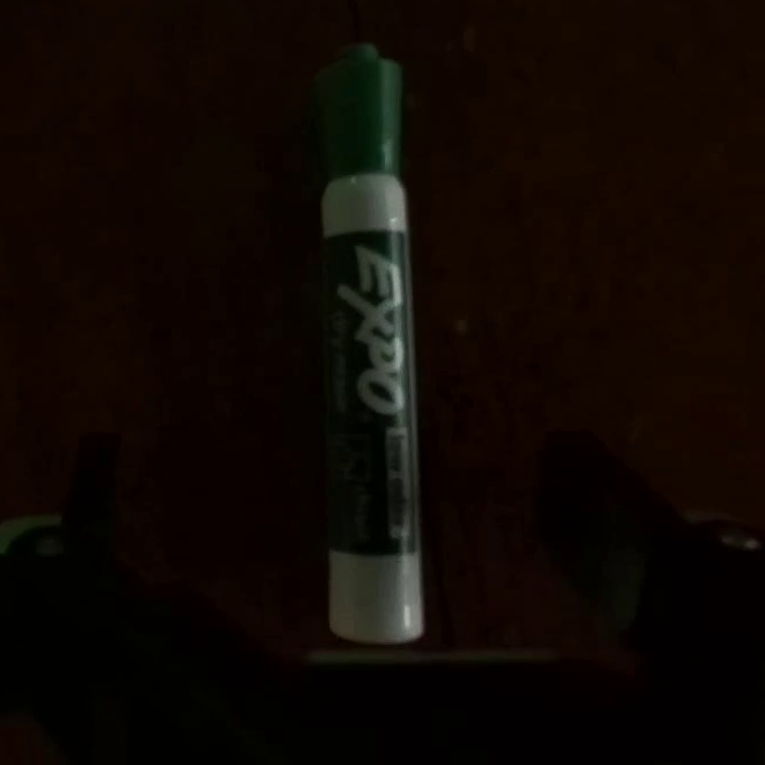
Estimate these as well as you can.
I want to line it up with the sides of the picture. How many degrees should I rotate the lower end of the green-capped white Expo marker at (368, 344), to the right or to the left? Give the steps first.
Ends: lower (381, 643); upper (356, 45)
Result: turn it to the left by 2 degrees
